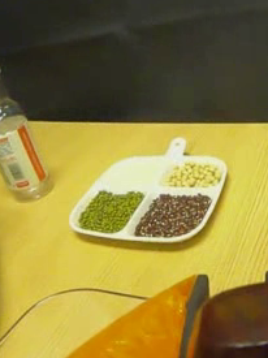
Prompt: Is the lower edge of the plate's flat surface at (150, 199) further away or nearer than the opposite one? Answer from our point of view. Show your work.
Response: Normal (right, down, forward): (-0.27, -0.82, -0.50)
Result: nearer

